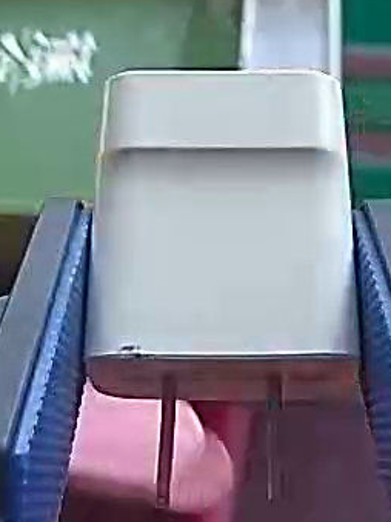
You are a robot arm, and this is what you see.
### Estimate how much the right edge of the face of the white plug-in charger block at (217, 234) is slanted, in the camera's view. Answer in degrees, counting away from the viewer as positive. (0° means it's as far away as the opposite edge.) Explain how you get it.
Normal (right, down, forward): x=0.00, y=-0.42, z=-0.91
Result: 1

